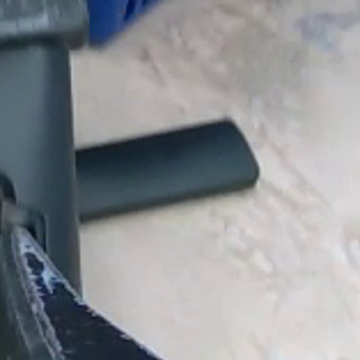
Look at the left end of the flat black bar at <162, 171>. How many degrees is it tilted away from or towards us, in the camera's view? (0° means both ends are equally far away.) Towards by 19 degrees.
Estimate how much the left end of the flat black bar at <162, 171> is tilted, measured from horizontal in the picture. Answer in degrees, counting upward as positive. -14
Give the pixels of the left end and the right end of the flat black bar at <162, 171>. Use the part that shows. <74, 193> and <253, 148>
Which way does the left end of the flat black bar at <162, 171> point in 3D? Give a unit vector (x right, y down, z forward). [-0.91, 0.24, -0.33]
